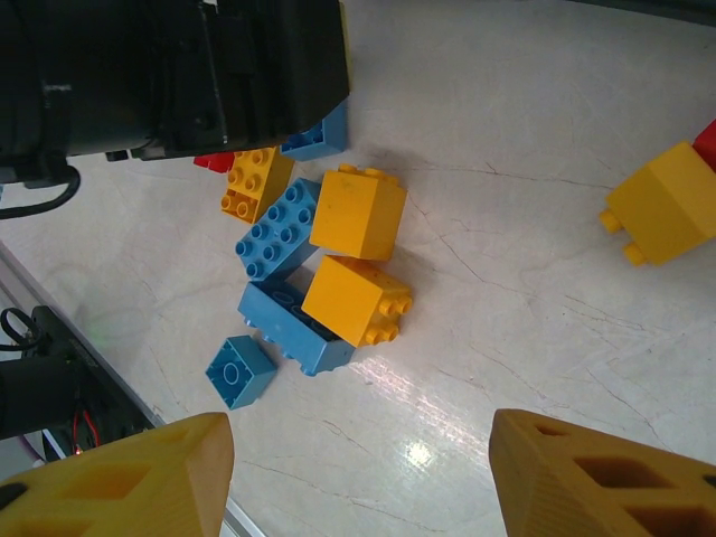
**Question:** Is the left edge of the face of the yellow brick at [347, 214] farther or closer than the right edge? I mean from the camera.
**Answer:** farther

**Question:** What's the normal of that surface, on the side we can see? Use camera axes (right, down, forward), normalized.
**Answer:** [-0.52, -0.03, -0.85]

